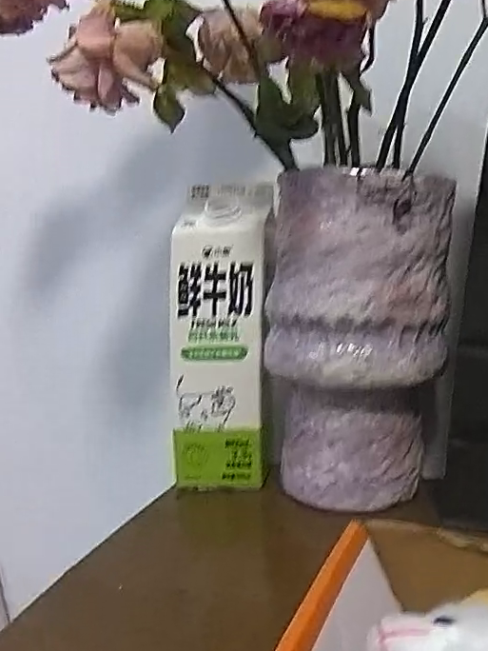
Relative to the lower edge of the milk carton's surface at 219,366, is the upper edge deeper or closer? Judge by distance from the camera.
Closer.
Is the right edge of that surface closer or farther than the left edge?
Closer.
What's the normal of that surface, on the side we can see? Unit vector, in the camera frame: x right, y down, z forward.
[-0.19, 0.12, -0.97]
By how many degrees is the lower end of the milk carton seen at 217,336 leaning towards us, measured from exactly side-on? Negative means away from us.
-8
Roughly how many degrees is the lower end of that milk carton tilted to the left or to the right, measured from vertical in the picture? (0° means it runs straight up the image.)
0°.
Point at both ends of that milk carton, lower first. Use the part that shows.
222,489 and 224,184
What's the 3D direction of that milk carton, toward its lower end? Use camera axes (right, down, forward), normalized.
[0.01, 0.99, 0.12]
